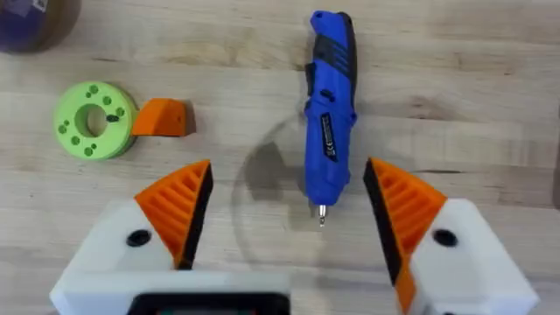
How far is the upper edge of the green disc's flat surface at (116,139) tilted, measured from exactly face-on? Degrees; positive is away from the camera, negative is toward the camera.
0
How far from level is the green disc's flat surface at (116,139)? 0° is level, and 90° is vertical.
1°
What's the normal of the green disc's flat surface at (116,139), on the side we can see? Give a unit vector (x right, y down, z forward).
[-0.05, 0.05, -1.00]
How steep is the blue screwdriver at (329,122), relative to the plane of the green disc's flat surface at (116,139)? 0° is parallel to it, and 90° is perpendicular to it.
2°
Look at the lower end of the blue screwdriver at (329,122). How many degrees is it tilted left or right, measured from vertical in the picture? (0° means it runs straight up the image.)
4° left
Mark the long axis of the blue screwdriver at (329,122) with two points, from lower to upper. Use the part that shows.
(321,226) and (337,10)
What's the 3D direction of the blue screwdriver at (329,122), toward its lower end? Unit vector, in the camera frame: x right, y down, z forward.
[-0.07, 1.00, 0.02]
